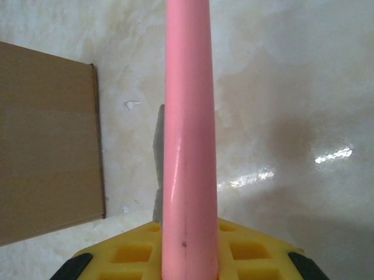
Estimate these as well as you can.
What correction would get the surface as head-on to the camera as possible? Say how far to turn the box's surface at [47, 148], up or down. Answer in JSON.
{"turn": "down", "degrees": 6}

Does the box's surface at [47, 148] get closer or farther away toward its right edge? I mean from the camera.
Farther away.

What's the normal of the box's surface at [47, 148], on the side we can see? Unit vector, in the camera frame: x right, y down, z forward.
x=0.77, y=-0.13, z=-0.63

